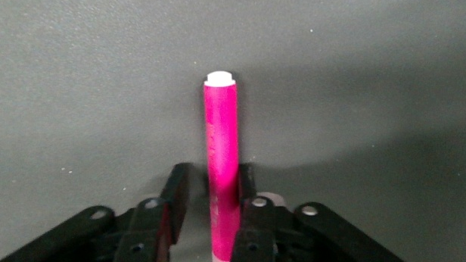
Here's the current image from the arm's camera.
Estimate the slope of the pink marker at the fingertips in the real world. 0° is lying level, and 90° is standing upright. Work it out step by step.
Ends: upper 221,71; lower 226,261
Axis, lower to upper (right, down, forward): [-0.02, -0.94, -0.34]
Up: [0.02, 0.29, -0.96]
Result: 3°
